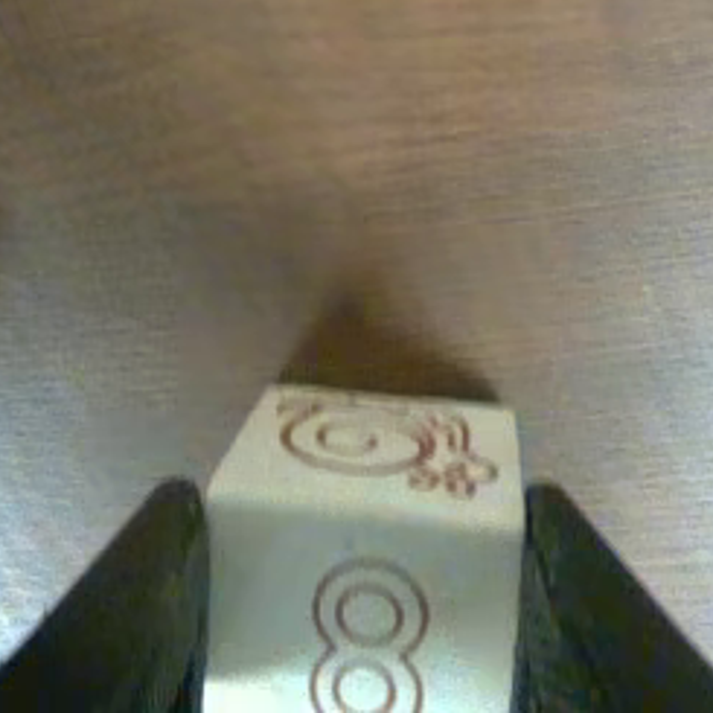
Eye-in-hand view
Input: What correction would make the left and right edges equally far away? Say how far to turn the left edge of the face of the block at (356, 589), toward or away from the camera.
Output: turn it 1 degree away from the camera
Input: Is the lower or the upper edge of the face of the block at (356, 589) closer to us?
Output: upper
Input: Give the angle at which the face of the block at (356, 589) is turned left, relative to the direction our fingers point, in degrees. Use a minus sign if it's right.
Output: -2
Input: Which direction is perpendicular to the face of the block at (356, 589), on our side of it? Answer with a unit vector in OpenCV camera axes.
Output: (0.02, 0.17, -0.99)
